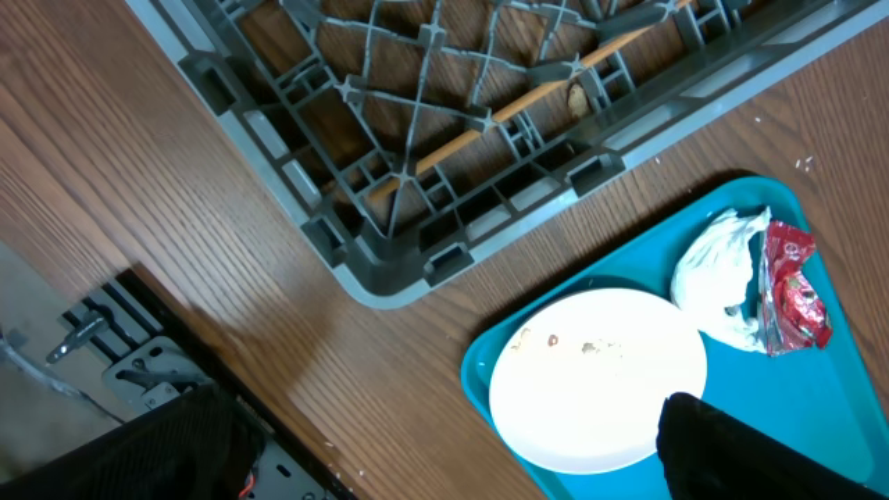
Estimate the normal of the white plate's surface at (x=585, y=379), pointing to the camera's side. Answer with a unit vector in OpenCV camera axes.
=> x=0.04, y=0.30, z=-0.95
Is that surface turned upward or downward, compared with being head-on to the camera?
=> Down
